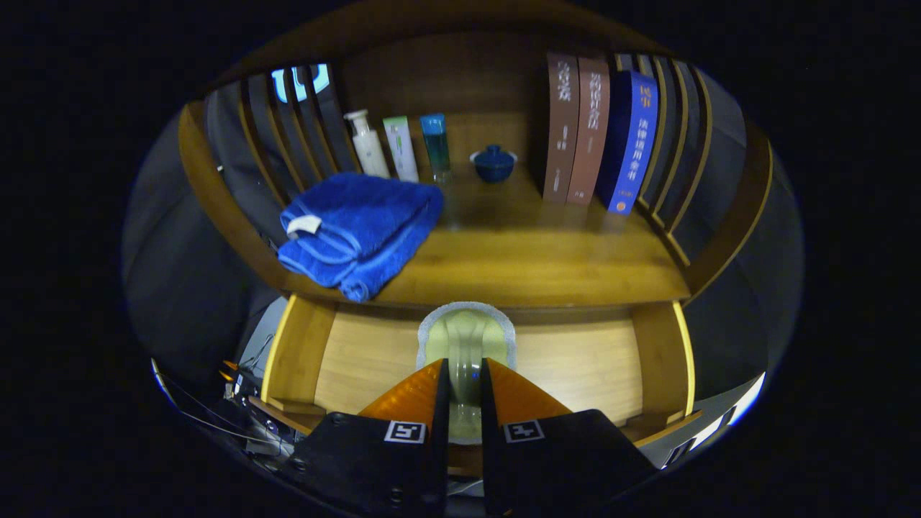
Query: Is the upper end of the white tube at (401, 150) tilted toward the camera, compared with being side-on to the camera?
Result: yep
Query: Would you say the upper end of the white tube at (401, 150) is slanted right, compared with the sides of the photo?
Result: nope
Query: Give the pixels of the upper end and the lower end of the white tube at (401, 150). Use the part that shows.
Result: (393, 116) and (410, 183)
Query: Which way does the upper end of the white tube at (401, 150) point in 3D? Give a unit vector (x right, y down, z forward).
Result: [-0.12, -0.72, -0.68]
